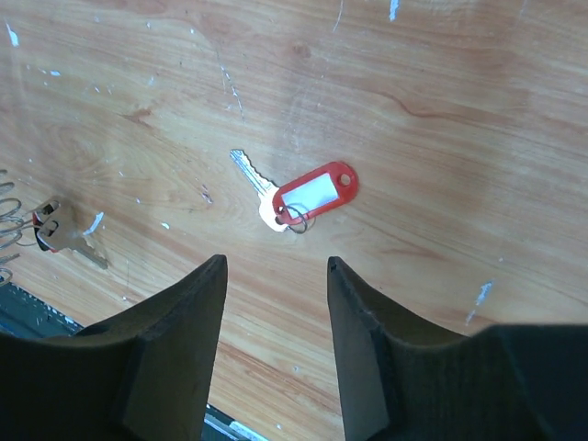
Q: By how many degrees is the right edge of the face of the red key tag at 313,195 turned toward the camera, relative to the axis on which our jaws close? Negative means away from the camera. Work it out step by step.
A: Normal (right, down, forward): [-0.38, 0.30, -0.87]
Line between the fingertips: [1.00, 0.00, 0.01]
Result: 23
